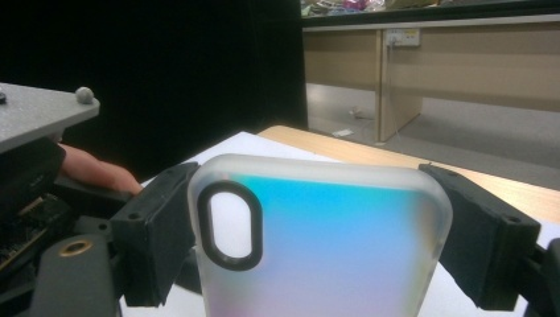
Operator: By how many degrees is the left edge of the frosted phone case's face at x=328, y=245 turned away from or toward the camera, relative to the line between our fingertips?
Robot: Away by 5°.
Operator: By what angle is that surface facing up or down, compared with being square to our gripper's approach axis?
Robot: Down by 3°.
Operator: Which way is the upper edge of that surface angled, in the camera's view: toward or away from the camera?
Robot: Toward.
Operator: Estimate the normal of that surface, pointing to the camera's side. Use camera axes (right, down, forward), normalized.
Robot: x=-0.09, y=0.36, z=-0.93
